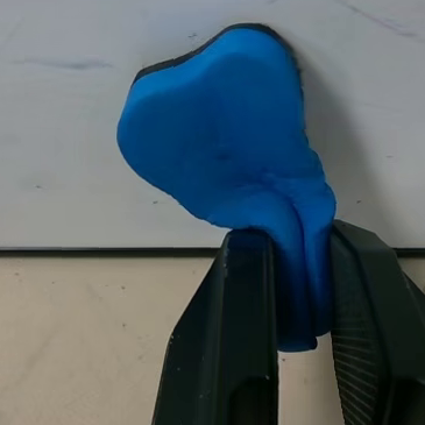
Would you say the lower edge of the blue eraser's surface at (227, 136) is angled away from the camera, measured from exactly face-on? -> yep
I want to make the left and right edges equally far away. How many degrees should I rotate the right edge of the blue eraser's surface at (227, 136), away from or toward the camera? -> turn it 2° toward the camera
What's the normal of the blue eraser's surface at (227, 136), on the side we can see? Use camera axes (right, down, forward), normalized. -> x=0.00, y=0.53, z=-0.85
